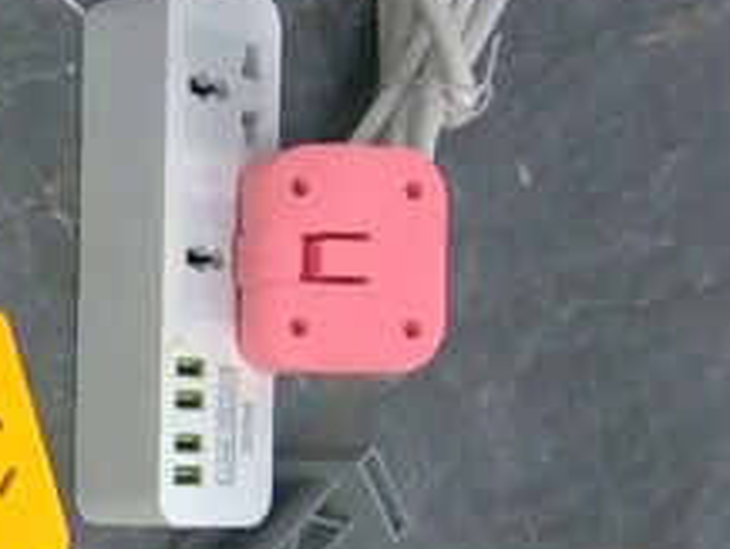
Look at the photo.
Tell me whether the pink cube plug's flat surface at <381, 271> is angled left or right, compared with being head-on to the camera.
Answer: Right
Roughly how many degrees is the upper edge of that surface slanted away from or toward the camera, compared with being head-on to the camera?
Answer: 8 deg away
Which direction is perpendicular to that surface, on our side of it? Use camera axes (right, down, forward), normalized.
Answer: x=0.59, y=-0.10, z=-0.80
